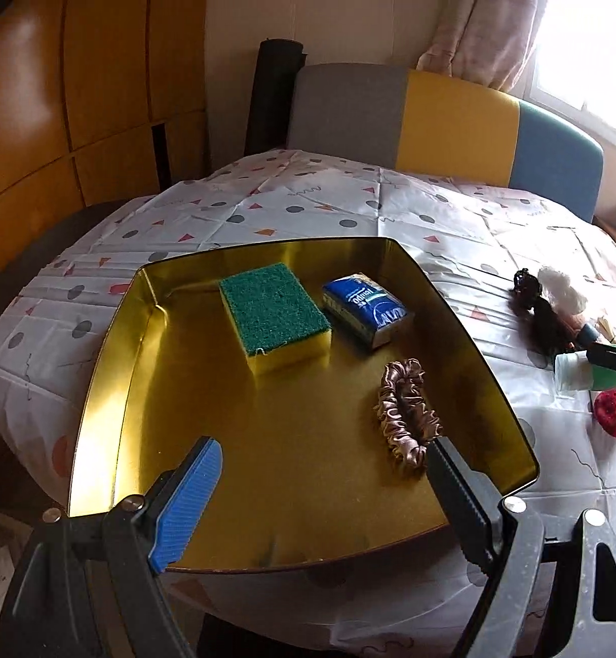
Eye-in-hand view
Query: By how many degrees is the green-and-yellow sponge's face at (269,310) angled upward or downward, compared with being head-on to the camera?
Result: upward by 47 deg
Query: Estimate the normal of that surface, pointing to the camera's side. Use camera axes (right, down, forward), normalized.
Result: x=0.01, y=-0.69, z=-0.73
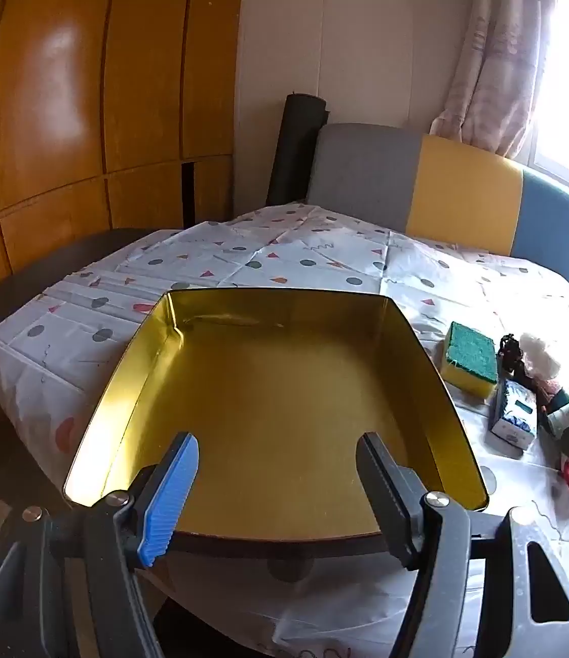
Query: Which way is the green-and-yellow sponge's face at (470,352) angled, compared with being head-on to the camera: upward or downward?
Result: upward
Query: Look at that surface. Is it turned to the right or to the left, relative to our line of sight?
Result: to the right
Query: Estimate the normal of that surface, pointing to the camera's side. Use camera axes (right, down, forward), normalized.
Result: x=0.10, y=-0.80, z=-0.59
